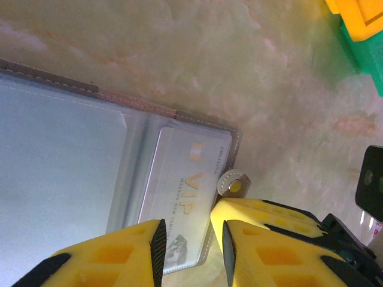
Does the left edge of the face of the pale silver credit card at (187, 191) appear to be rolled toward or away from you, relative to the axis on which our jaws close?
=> Toward.
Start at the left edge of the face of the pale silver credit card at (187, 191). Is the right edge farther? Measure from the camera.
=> Yep.
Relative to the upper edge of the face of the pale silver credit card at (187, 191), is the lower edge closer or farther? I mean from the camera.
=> Farther.
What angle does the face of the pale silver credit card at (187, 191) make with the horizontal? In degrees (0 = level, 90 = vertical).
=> 2 deg.
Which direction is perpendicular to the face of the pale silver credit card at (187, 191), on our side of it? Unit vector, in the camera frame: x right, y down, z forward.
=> [0.63, 0.22, -0.74]
